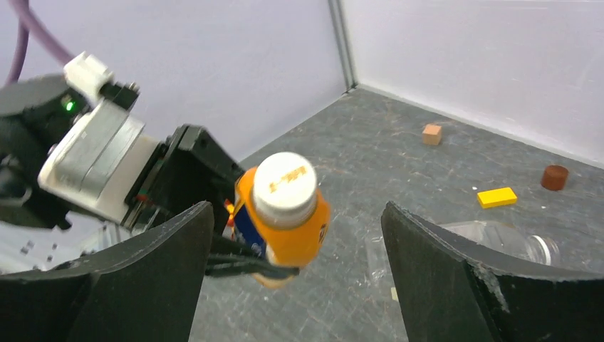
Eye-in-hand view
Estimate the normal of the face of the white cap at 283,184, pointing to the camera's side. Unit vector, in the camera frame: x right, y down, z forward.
(-0.01, -0.42, -0.91)

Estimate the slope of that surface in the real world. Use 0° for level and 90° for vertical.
29°.

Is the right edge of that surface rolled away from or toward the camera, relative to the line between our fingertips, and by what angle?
Toward by 1°.

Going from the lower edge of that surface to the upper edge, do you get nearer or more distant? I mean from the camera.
More distant.

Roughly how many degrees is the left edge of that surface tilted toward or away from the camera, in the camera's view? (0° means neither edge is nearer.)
Away by 4°.

